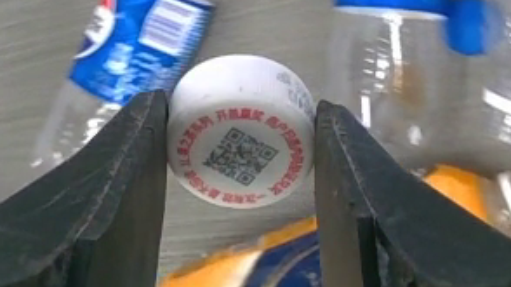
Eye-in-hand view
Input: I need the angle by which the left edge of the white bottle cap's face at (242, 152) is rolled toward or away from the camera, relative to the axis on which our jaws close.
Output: toward the camera by 2 deg
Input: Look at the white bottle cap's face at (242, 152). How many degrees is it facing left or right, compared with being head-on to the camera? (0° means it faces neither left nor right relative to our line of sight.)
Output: right by 1 deg
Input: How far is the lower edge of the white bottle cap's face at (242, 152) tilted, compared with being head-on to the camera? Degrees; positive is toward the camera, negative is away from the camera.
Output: -37
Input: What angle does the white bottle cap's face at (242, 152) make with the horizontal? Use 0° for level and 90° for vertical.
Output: 45 deg
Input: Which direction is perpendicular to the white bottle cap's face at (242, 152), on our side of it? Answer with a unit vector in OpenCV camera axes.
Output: [0.03, 0.59, -0.80]
